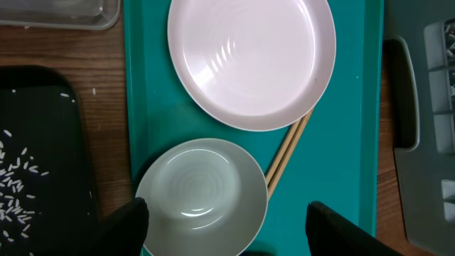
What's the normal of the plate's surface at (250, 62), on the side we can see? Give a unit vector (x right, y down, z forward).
[0.31, 0.06, -0.95]

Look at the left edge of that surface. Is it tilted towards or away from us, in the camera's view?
towards us

